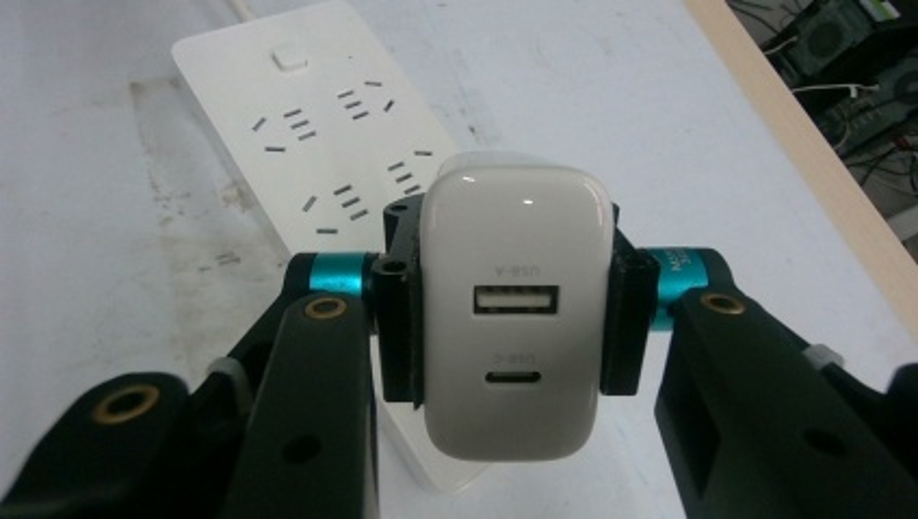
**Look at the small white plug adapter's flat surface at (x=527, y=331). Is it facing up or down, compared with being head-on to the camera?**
down

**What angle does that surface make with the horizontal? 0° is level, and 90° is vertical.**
39°

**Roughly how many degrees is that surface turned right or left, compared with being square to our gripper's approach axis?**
1° left

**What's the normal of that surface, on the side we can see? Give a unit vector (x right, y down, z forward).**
x=-0.01, y=0.24, z=-0.97

